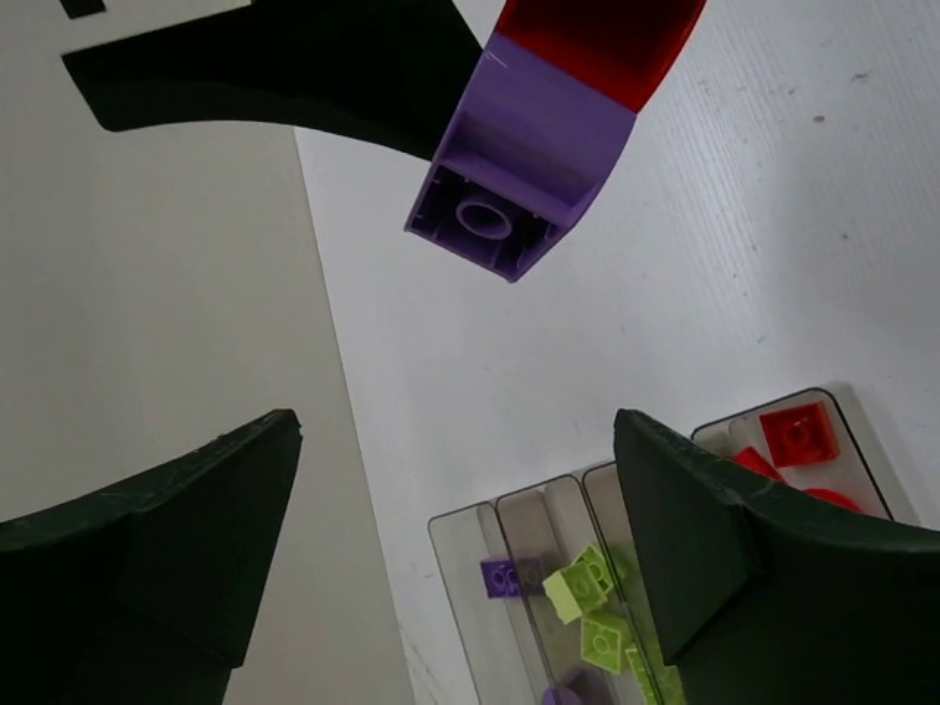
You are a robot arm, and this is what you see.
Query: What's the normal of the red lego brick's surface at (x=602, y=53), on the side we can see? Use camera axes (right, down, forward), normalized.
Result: (0.01, 0.31, -0.95)
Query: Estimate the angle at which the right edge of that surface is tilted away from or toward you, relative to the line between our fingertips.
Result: 1 degree away
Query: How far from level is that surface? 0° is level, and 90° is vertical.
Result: 44 degrees
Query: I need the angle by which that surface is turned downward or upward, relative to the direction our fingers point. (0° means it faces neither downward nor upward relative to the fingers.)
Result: 32 degrees up
